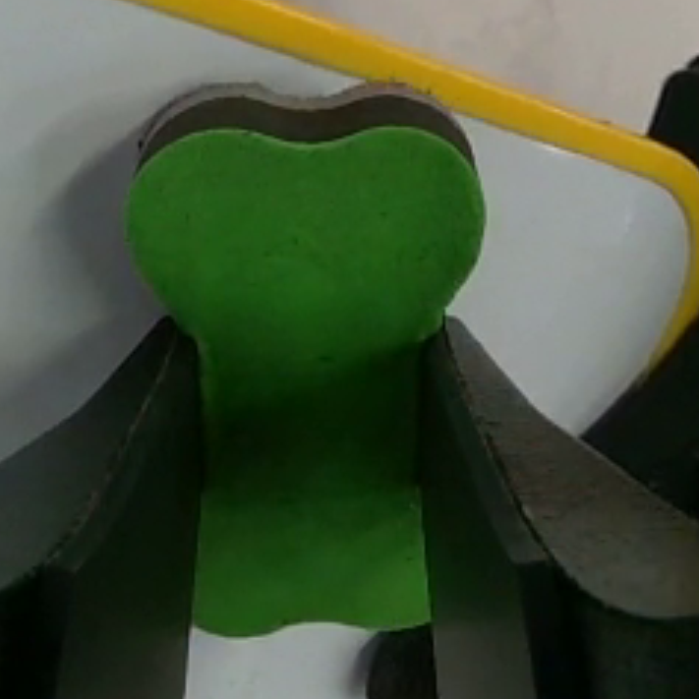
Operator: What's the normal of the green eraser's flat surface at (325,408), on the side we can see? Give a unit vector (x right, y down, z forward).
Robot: x=0.16, y=0.52, z=-0.84
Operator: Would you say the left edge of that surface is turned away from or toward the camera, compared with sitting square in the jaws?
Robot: Toward
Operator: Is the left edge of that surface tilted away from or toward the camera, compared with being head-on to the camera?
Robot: Toward
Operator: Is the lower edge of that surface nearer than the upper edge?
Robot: No
